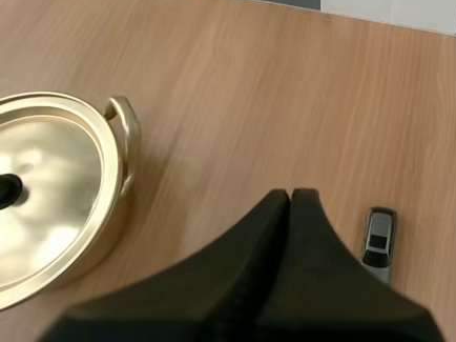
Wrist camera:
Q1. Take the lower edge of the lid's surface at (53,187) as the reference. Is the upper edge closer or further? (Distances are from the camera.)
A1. further

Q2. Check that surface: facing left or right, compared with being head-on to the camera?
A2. left

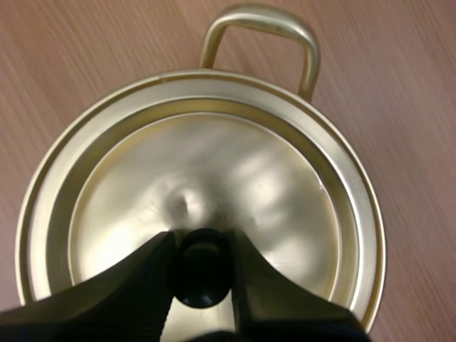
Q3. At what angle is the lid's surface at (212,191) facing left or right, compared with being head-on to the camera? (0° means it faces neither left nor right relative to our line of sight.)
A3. 5° left

